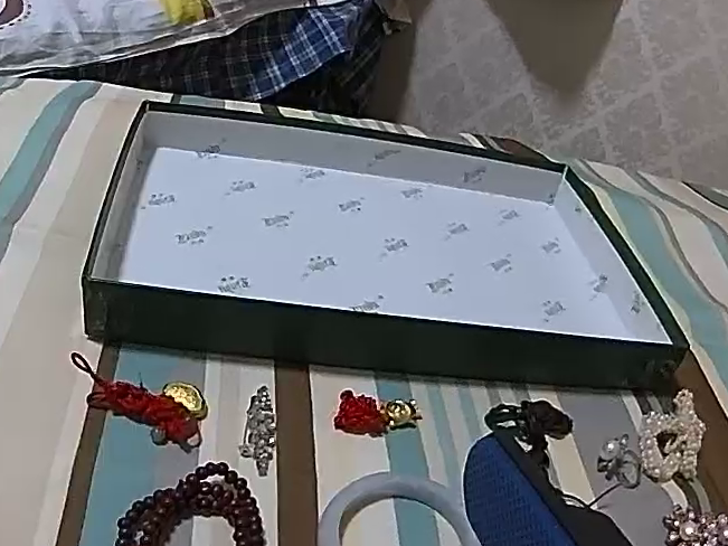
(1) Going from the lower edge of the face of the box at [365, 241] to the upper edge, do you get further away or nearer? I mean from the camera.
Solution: Further away
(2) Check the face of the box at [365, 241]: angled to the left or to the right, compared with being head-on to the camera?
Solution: Right
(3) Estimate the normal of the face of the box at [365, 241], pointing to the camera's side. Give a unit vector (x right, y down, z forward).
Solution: (0.24, -0.79, -0.57)
